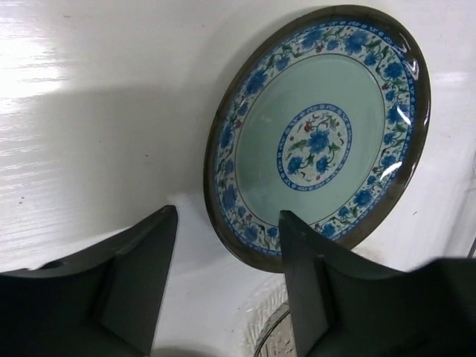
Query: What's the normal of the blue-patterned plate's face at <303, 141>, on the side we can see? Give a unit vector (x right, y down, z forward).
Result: [0.43, 0.37, -0.82]
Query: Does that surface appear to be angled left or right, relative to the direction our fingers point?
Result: right
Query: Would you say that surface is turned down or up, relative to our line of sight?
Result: down
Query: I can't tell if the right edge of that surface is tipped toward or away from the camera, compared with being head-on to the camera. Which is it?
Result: away from the camera
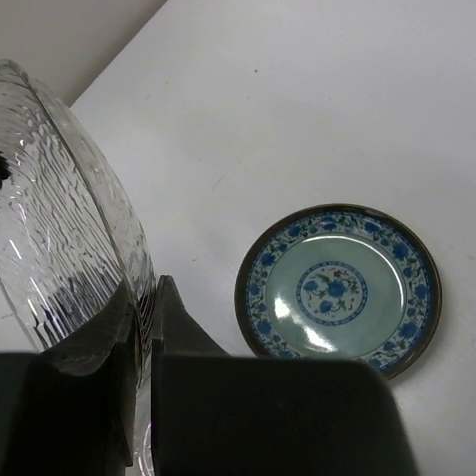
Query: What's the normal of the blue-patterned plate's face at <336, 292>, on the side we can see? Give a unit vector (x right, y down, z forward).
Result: [-0.40, -0.39, -0.83]
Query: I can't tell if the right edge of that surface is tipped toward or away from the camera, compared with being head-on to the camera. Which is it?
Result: toward the camera
